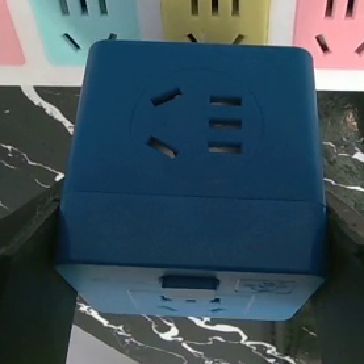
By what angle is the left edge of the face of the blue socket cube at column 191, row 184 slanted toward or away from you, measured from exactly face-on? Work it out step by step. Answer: Normal (right, down, forward): [-0.02, -0.34, -0.94]
Result: 0°
